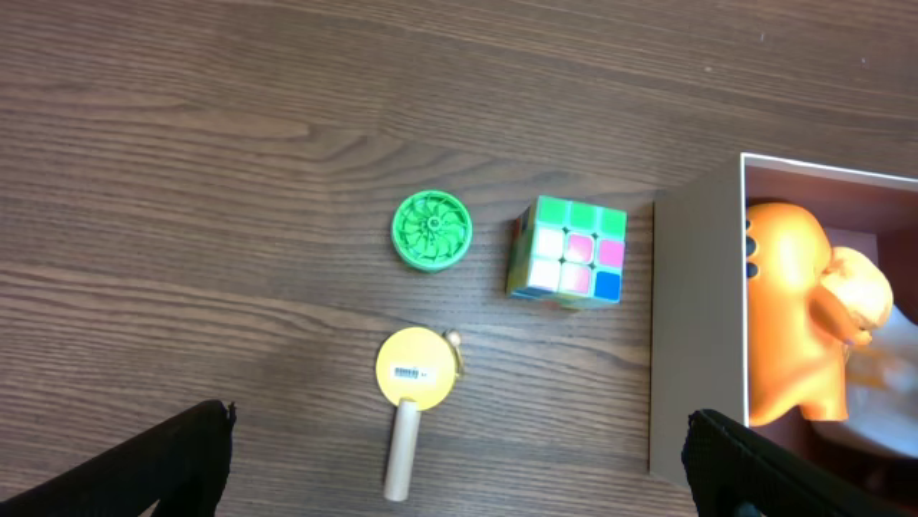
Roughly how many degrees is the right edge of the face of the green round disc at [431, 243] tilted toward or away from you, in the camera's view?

Away from me by 4 deg.

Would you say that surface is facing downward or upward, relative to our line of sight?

Upward.

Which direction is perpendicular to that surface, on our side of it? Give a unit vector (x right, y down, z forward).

(0.13, -0.19, -0.97)

